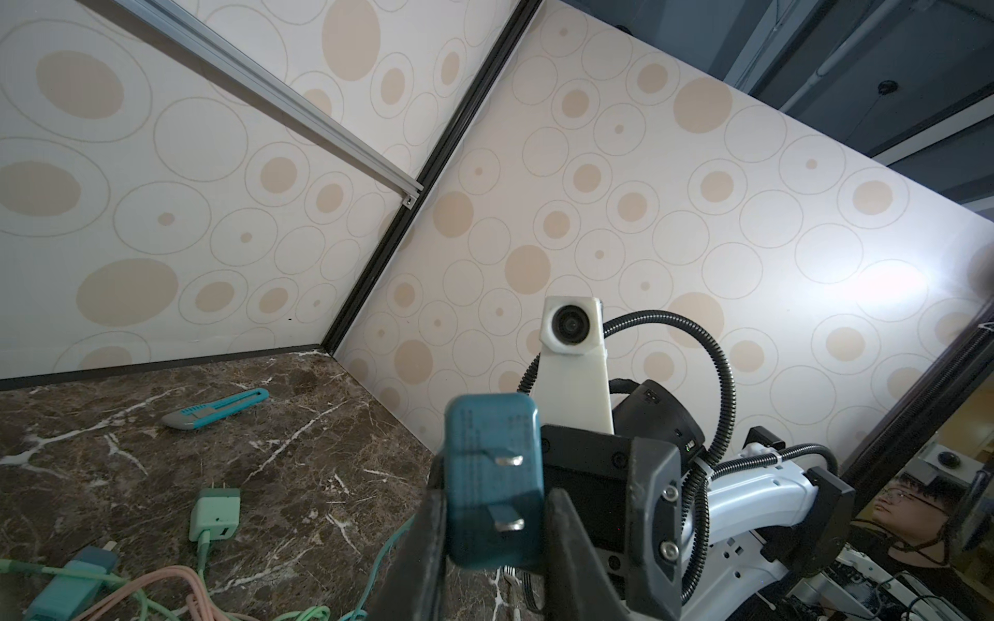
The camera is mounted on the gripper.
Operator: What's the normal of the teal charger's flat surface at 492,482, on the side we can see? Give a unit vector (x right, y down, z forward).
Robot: [0.13, -0.32, -0.94]
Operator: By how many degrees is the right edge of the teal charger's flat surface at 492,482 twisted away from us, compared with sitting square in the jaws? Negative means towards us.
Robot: 6
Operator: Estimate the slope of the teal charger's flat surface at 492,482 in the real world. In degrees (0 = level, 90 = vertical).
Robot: 62°.
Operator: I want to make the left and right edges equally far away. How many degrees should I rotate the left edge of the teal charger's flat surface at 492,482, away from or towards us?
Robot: Turn it away from us by 7°.
